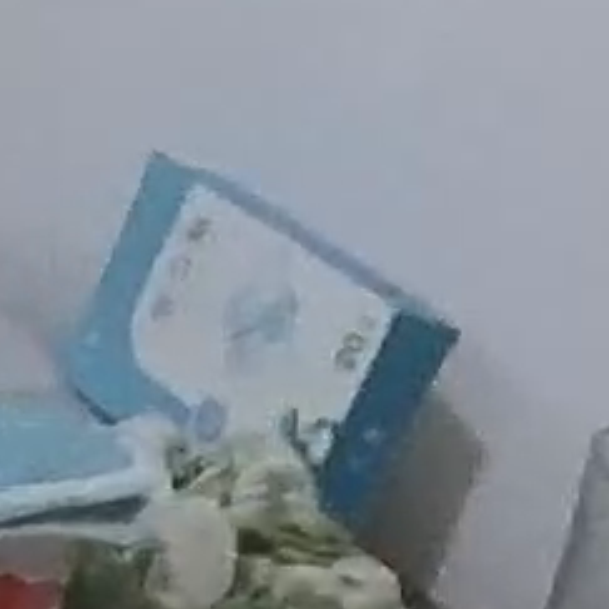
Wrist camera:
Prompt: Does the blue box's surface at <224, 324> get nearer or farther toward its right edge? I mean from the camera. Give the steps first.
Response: Normal (right, down, forward): (-0.73, -0.25, -0.64)
Result: nearer

